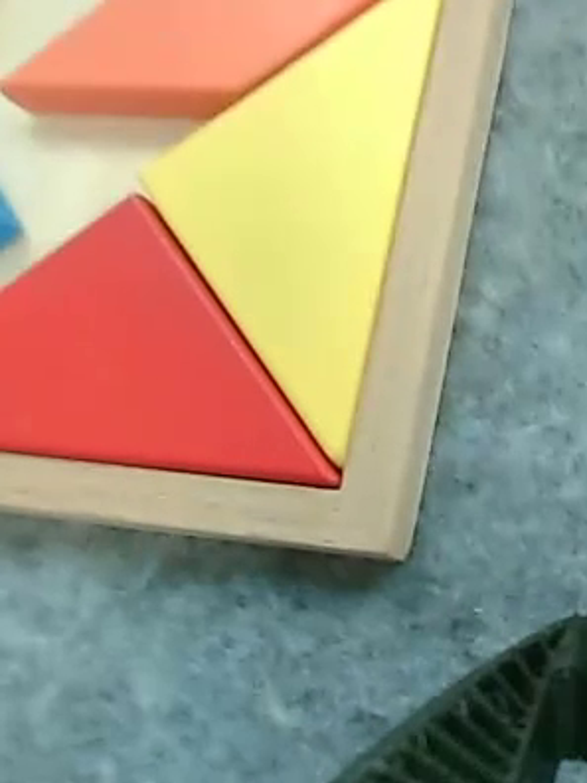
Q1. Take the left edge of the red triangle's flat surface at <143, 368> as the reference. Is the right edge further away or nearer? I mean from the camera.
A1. Nearer.

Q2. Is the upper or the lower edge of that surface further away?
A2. The upper edge.

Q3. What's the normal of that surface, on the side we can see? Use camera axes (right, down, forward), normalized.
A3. [-0.45, -0.28, -0.85]

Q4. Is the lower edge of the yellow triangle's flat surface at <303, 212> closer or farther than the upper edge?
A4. Closer.

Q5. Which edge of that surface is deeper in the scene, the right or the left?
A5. The left edge.

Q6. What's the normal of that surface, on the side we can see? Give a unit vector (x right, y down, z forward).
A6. [-0.43, -0.30, -0.85]

